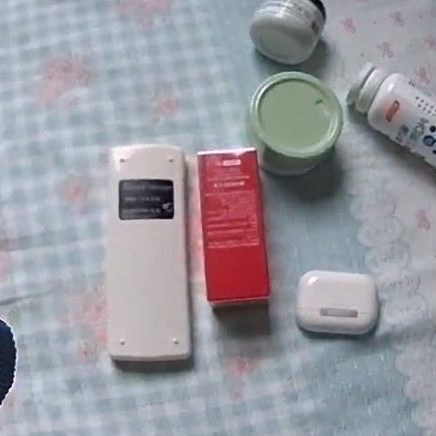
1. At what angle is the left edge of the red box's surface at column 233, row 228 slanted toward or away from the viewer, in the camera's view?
1° away from the viewer.
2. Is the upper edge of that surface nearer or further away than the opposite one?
Further away.
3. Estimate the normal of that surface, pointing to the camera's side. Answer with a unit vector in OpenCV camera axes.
(-0.04, -0.29, -0.96)
